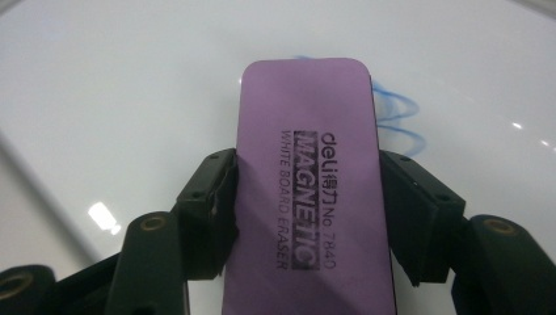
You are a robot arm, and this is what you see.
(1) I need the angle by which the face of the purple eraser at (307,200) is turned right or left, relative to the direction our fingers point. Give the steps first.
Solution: Normal (right, down, forward): [-0.07, -0.27, -0.96]
Fingers: [-0.01, -0.31, 0.95]
Result: 6 deg left
